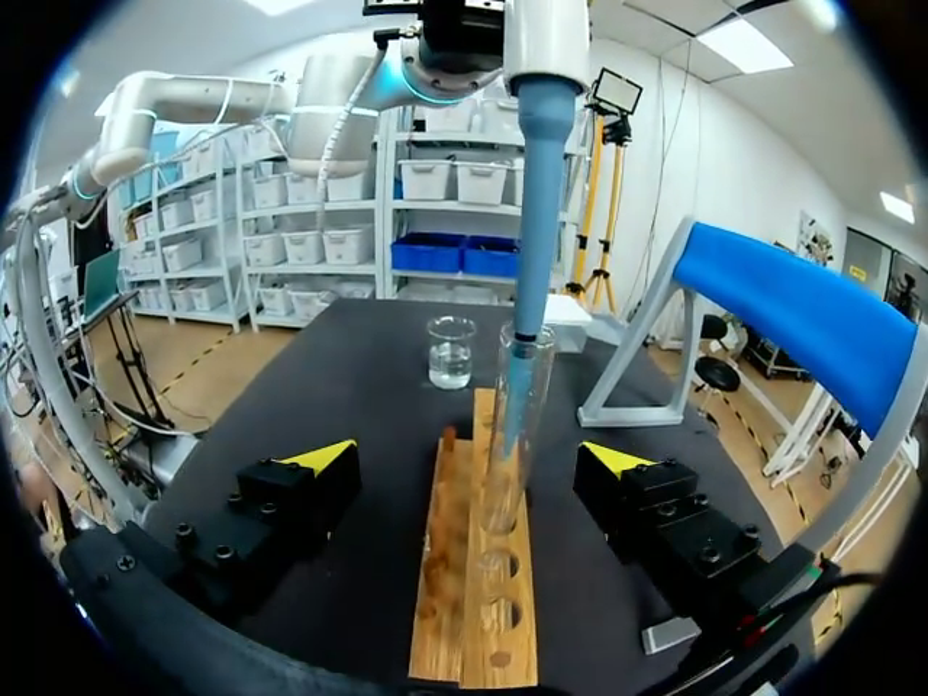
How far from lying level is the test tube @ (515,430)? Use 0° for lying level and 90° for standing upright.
88 degrees
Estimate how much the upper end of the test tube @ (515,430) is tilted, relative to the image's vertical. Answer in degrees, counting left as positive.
-10
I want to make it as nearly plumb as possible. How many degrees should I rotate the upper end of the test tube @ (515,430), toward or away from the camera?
Turn it toward the camera by 2 degrees
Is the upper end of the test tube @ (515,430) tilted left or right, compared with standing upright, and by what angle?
Left by 2 degrees
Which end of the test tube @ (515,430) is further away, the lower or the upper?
Lower
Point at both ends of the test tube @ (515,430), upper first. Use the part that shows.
(531,325) and (495,534)
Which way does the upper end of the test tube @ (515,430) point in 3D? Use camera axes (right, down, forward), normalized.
[0.03, -0.89, -0.46]
